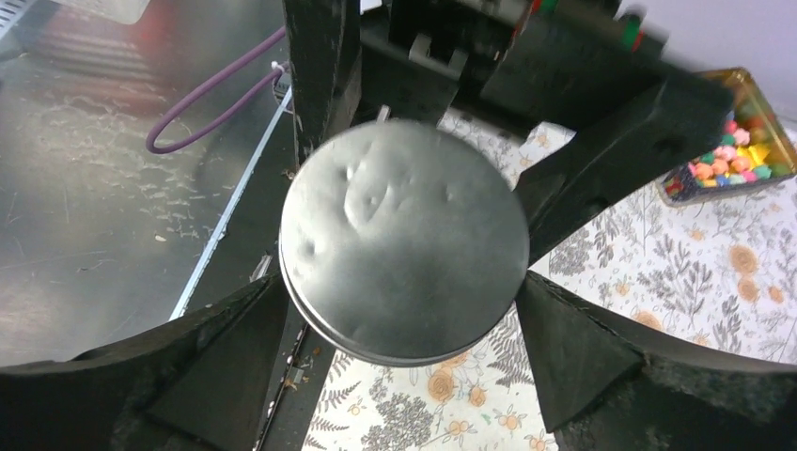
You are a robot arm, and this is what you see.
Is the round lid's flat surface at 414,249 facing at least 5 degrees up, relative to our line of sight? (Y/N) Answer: Y
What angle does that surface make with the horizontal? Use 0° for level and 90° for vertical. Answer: 3 degrees
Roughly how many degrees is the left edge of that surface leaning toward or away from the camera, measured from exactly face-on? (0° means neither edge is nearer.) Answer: 12 degrees toward the camera
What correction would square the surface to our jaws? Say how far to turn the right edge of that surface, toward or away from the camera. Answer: Turn it 11 degrees toward the camera
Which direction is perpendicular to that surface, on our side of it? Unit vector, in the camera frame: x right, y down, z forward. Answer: [0.17, -0.35, -0.92]
